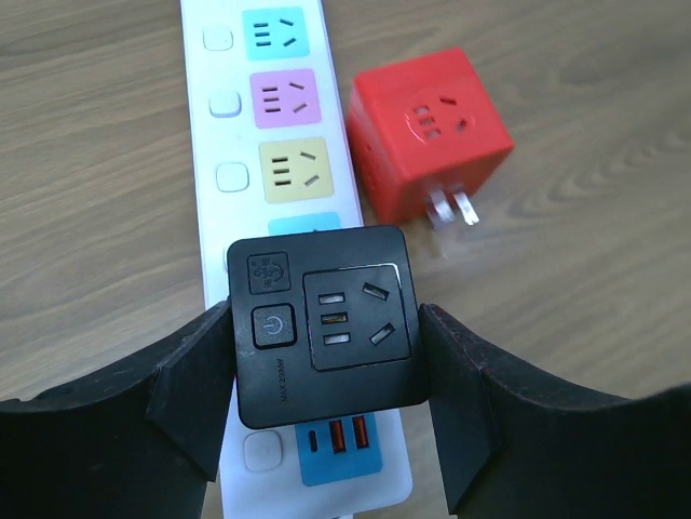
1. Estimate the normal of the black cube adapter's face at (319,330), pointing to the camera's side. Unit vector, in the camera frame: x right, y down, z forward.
[0.09, -0.30, -0.95]
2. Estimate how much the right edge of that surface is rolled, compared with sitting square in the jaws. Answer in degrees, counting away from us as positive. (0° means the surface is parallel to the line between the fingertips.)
6
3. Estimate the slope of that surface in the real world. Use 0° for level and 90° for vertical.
1 degree.
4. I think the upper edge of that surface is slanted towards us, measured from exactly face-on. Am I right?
Nope.
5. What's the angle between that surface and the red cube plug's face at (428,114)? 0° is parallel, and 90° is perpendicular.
1 degree.
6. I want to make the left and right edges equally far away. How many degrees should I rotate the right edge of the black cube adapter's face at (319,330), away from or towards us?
Turn it towards us by 2 degrees.
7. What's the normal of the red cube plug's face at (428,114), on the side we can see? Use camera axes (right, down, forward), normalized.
[0.10, -0.28, -0.95]
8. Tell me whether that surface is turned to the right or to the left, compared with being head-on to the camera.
Right.
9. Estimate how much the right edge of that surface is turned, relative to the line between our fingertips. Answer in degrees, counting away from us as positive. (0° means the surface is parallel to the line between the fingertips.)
7
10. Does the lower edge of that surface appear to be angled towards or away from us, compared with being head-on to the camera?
Towards.
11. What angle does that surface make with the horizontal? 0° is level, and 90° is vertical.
1 degree.
